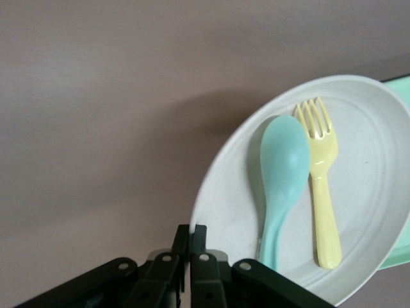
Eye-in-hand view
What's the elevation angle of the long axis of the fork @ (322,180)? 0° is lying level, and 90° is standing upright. 2 deg
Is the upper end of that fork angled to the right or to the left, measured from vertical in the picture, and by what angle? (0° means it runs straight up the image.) to the left by 4 deg
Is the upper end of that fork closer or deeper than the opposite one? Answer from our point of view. closer
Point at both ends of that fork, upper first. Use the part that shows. (316,97) and (327,269)
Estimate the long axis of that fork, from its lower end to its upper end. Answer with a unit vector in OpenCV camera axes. x=-0.25, y=-0.88, z=-0.40
